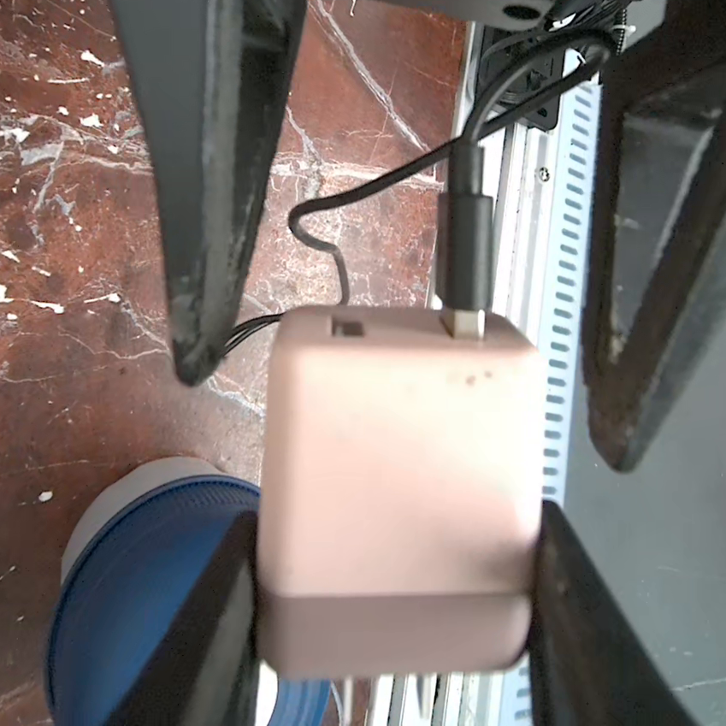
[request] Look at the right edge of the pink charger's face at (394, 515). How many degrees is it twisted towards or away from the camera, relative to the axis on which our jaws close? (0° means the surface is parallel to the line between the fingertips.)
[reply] Away from the camera by 3 deg
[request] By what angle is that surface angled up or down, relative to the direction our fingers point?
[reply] Up by 24 deg
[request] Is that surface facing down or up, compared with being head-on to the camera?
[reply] Down
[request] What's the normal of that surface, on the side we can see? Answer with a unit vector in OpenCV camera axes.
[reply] (0.02, 0.29, -0.96)
